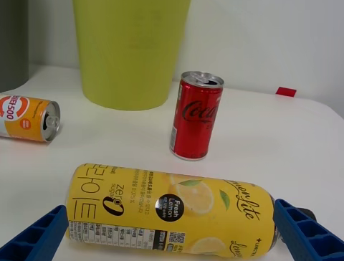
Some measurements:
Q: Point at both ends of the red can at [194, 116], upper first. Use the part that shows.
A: [203, 72] and [185, 159]
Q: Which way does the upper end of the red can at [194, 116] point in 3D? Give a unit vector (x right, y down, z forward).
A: (0.15, -0.86, -0.49)
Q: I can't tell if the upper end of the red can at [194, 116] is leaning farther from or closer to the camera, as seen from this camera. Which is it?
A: closer
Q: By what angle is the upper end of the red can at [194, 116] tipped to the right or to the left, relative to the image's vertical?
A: right by 12°
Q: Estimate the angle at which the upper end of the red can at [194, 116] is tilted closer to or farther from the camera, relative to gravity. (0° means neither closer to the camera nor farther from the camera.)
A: 0°
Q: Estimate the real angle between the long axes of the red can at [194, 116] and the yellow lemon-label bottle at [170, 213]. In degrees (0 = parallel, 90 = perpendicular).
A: 89°
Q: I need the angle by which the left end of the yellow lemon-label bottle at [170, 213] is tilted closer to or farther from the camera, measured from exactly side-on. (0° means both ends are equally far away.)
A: closer by 5°
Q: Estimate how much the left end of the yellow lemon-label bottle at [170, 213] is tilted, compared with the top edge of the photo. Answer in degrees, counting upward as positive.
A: 6
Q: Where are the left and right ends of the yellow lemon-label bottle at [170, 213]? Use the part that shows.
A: [66, 201] and [276, 225]
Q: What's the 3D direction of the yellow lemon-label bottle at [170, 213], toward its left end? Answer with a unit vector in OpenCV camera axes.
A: (-0.99, -0.13, -0.06)
